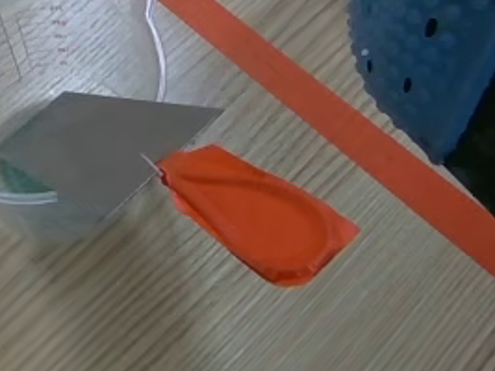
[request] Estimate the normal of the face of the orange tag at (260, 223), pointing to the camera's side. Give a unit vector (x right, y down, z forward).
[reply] x=-0.37, y=-0.60, z=-0.71
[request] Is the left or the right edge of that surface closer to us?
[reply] The right edge.
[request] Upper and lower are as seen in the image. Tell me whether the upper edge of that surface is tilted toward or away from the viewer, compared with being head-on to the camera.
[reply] Away from the viewer.
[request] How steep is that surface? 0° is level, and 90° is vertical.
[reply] 33°.
